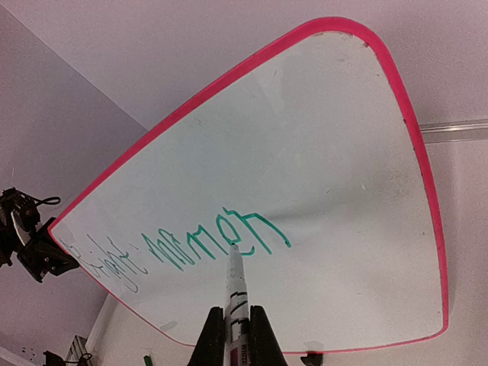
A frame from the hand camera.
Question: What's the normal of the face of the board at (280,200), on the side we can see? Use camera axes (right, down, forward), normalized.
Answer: [-0.28, 0.57, -0.77]

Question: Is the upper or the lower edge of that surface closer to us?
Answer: Upper

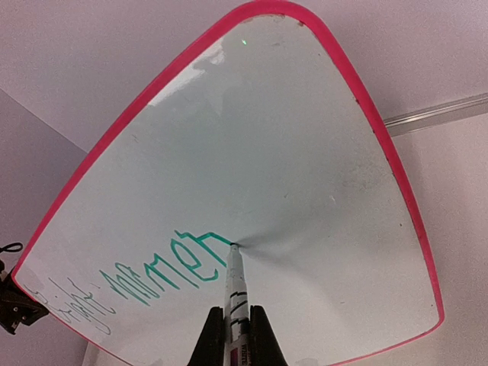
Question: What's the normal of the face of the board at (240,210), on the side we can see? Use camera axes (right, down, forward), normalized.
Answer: [-0.10, 0.52, -0.85]

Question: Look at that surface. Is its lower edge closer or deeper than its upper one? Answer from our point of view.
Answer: Deeper

